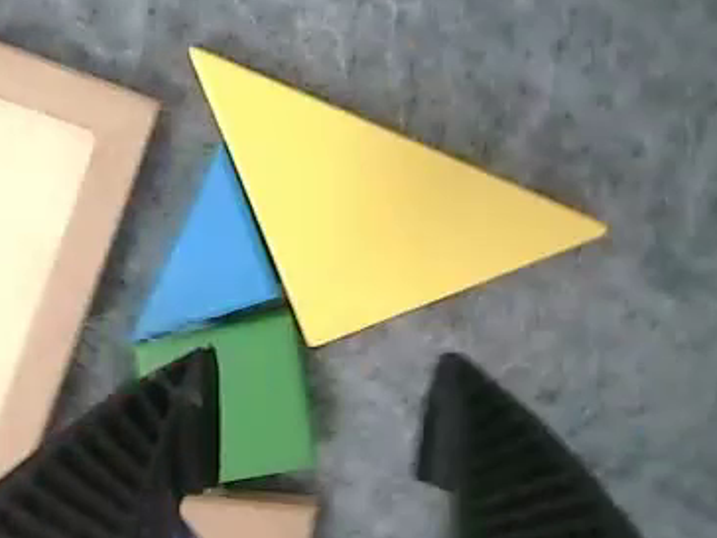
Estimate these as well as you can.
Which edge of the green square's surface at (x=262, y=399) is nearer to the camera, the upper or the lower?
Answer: Upper
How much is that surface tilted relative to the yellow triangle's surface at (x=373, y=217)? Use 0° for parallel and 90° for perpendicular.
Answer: 3°
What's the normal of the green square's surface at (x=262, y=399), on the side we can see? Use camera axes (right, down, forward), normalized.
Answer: x=0.07, y=0.28, z=-0.96
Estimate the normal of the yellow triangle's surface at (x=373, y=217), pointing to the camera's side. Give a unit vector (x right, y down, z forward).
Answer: x=0.12, y=0.27, z=-0.95
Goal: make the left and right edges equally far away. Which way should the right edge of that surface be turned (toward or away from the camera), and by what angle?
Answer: Turn it toward the camera by 8°
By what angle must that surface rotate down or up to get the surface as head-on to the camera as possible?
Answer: Turn it up by 13°
